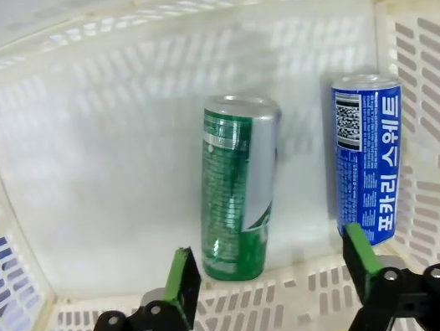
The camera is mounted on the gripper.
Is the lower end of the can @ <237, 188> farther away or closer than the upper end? farther away
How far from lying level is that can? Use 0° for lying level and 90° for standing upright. 2 degrees
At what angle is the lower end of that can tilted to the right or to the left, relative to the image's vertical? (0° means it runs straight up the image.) 4 degrees to the left
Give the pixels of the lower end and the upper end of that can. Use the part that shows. <230, 280> and <244, 95>
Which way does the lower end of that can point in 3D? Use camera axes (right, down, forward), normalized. x=-0.05, y=0.92, z=0.39
